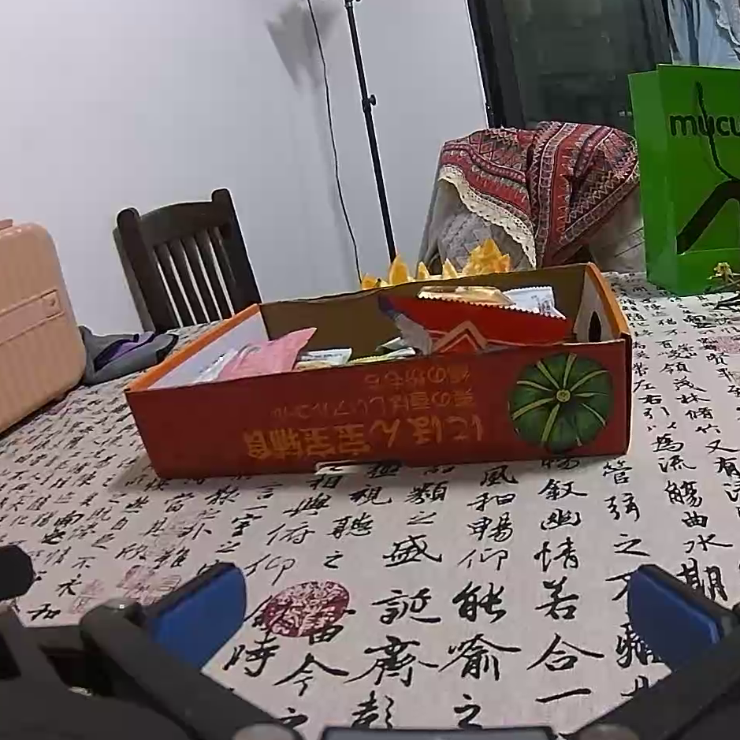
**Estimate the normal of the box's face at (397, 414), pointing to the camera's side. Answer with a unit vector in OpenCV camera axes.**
x=-0.24, y=0.41, z=-0.88

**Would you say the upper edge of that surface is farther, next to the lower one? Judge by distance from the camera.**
no

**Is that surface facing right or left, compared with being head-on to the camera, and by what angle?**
13 degrees left

